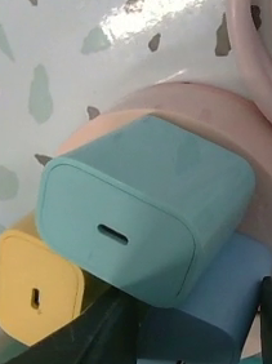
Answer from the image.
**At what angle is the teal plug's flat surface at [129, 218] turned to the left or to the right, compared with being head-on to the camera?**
27 deg left

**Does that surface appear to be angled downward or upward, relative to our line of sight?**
down

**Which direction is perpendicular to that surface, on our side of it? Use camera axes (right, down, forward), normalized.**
x=-0.41, y=0.32, z=-0.85

